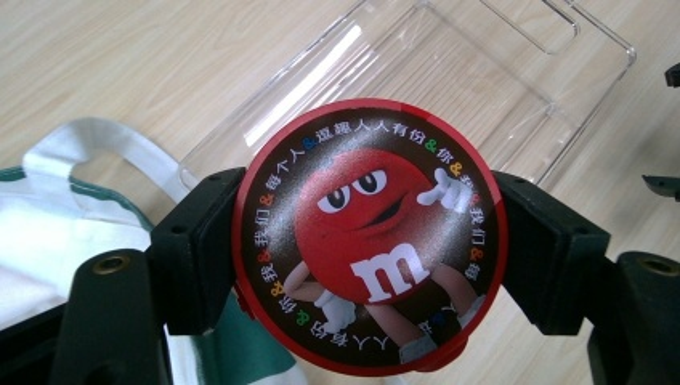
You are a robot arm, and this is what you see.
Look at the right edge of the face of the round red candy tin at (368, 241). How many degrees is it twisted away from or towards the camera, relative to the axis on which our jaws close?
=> 0 deg
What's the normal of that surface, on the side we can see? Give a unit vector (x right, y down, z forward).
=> (0.01, -0.08, -1.00)
